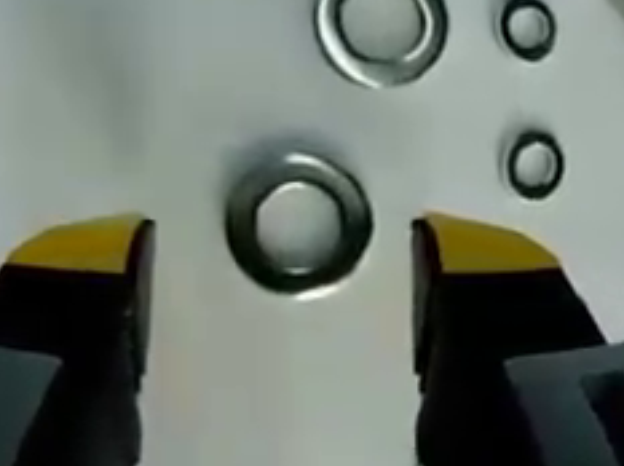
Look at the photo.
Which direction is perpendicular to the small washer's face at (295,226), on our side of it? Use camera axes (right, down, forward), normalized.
(0.06, 0.12, -0.99)

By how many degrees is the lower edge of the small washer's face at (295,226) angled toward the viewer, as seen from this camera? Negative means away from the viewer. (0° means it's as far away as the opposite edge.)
-6

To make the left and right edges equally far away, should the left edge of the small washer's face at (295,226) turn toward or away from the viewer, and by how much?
turn it 2° away from the viewer

